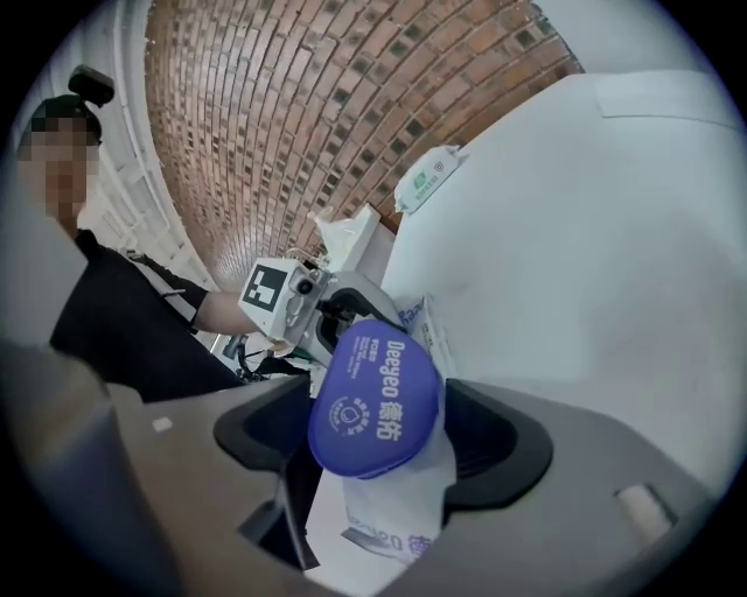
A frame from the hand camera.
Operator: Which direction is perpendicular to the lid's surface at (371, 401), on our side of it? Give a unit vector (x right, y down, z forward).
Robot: [-0.02, -0.72, -0.70]
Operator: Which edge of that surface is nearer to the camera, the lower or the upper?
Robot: The lower edge
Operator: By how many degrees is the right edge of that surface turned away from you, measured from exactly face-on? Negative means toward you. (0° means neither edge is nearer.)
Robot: -2
